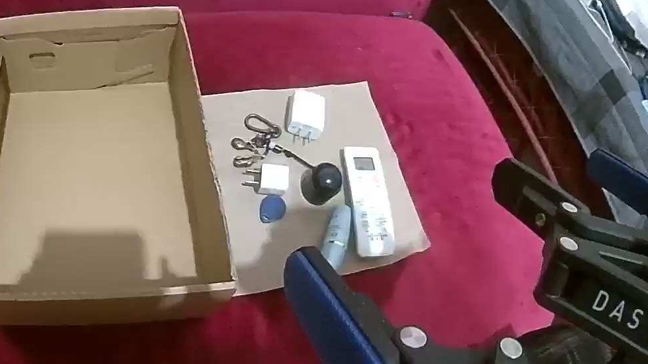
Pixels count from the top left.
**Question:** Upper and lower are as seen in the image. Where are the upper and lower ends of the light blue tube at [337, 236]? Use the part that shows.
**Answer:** [344, 204] and [329, 267]

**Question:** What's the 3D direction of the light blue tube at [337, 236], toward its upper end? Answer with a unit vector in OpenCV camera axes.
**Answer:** [0.16, -0.67, 0.72]

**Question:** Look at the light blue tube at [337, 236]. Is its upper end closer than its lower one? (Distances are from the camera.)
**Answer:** No.

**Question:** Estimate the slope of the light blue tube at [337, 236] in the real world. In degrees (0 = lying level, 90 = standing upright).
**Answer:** 10 degrees.

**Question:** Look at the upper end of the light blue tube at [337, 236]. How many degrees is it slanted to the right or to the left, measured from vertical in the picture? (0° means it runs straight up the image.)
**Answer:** Right by 13 degrees.

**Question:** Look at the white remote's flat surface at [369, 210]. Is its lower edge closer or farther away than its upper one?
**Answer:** Closer.

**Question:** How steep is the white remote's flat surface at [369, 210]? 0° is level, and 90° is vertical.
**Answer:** 4 degrees.

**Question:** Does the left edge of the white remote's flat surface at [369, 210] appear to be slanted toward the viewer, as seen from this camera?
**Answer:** Yes.

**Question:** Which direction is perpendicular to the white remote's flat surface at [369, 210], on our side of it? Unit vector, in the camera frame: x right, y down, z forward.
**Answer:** [0.30, -0.51, -0.81]

